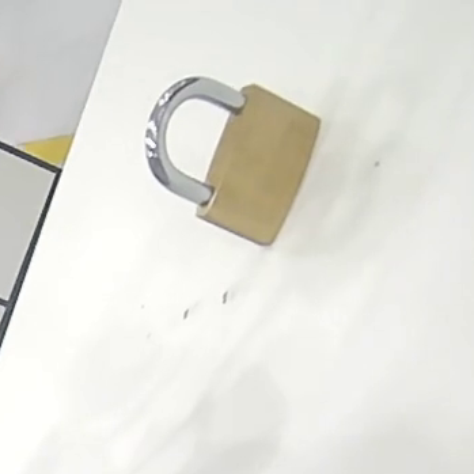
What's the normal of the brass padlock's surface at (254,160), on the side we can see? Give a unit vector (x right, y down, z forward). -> (0.32, -0.16, -0.93)
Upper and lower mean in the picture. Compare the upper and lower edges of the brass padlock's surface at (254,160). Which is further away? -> Upper
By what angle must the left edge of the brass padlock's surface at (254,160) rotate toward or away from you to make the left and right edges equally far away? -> Turn it away from me by 20 degrees
